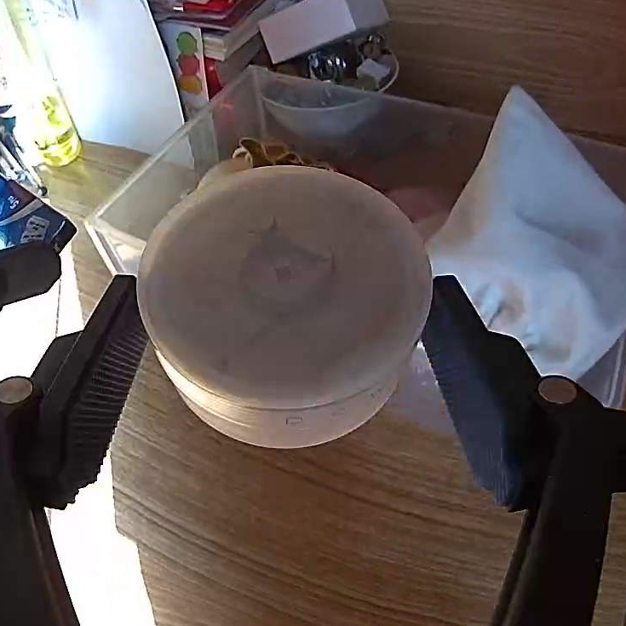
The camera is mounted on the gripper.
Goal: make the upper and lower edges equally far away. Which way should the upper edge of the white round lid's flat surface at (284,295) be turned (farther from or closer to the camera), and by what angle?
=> Turn it 31° closer to the camera.
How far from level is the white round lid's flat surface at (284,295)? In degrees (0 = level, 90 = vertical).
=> 8°.
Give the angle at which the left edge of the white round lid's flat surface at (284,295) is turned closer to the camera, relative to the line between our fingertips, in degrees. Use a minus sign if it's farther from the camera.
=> -2
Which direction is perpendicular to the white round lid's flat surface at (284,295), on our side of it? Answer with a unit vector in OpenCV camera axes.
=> [0.01, -0.48, -0.87]
